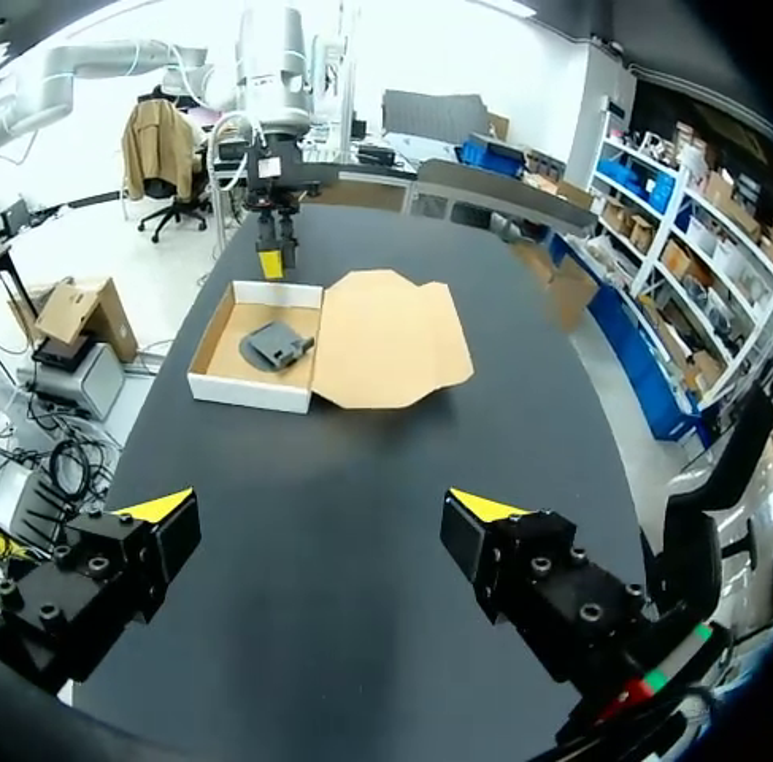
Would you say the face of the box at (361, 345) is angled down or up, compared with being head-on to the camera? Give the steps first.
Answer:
Normal (right, down, forward): x=-0.02, y=-0.66, z=-0.75
Result: Up.
